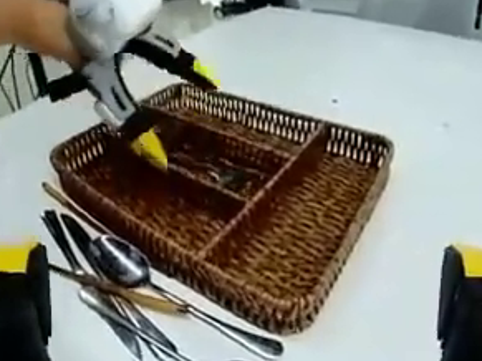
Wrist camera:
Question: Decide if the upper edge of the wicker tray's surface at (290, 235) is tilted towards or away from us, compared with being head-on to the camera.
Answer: away

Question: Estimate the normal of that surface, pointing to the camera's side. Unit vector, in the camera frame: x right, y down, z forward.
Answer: (-0.05, -0.75, -0.66)

